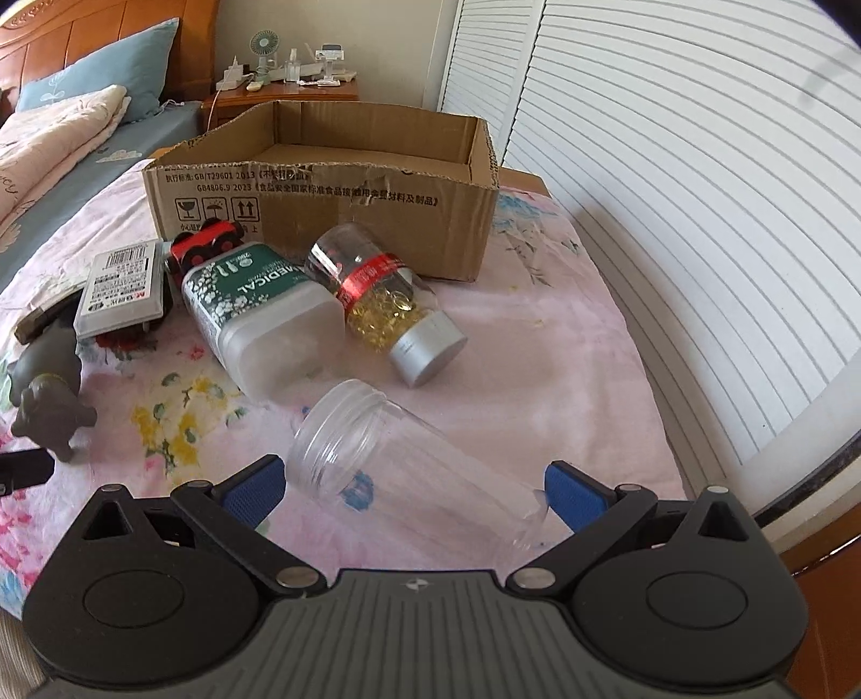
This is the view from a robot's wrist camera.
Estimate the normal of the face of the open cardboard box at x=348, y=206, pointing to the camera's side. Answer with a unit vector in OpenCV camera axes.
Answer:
x=-0.06, y=0.71, z=-0.70
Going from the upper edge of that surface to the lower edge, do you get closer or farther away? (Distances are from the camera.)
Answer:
farther away
